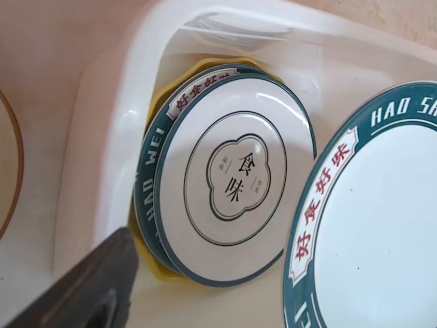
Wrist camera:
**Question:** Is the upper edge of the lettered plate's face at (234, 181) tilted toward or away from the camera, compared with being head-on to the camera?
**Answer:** toward the camera

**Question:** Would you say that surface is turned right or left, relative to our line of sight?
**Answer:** right

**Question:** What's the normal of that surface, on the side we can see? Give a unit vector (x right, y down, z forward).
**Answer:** x=0.50, y=0.24, z=-0.83

